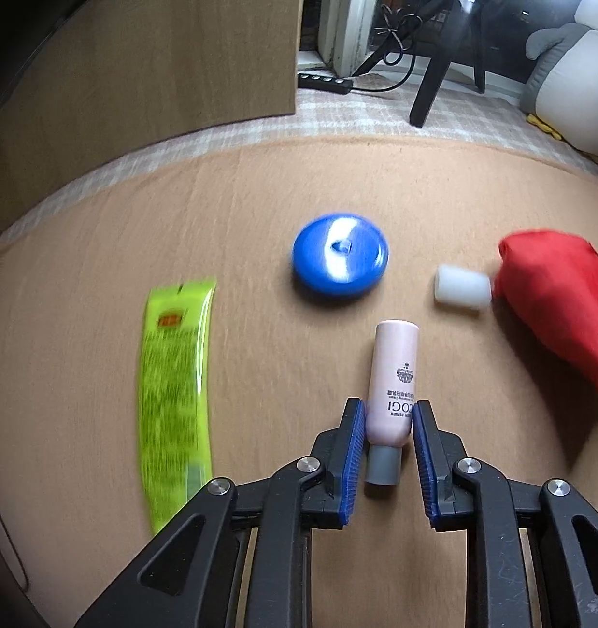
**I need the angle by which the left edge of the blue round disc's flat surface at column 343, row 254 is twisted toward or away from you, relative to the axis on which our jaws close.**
11° toward

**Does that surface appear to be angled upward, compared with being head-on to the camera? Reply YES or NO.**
YES

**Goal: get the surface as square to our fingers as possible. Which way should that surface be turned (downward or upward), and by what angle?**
Turn it 35° down

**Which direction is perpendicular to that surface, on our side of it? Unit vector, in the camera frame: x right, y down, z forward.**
x=-0.08, y=-0.37, z=-0.92

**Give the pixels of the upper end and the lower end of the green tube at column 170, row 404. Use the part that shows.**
column 182, row 274 and column 186, row 535

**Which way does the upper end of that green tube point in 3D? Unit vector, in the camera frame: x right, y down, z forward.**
x=-0.08, y=-0.87, z=0.49

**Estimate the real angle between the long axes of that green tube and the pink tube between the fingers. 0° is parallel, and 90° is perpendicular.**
20°

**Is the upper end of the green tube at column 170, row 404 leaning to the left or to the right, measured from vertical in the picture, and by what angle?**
1° left

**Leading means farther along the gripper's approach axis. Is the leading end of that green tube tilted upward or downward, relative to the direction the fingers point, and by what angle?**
50° up

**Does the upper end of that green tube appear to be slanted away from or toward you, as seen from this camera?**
Away

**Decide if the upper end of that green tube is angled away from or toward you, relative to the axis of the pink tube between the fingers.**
Away

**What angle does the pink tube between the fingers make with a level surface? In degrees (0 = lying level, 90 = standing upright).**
3°

